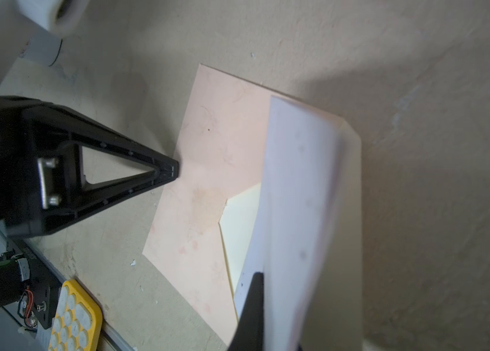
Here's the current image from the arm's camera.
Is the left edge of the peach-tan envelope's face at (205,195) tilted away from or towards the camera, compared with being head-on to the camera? away
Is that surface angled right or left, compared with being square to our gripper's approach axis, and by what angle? left by 30°
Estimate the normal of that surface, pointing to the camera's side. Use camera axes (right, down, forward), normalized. x=-0.54, y=0.04, z=-0.84
